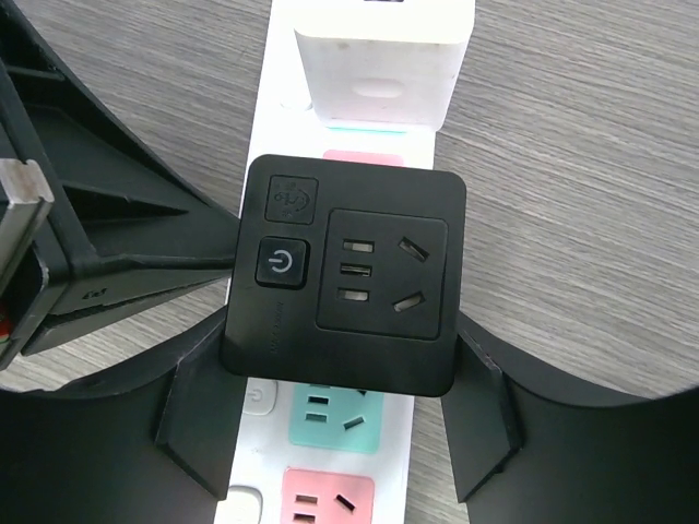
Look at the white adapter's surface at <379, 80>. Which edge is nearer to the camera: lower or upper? upper
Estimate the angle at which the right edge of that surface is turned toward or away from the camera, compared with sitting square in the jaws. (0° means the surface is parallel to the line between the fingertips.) 6 degrees toward
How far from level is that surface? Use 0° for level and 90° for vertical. 90 degrees
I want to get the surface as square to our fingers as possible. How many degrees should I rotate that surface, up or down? turn it 30 degrees up
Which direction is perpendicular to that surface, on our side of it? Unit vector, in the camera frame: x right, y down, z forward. (-0.11, 0.98, -0.17)
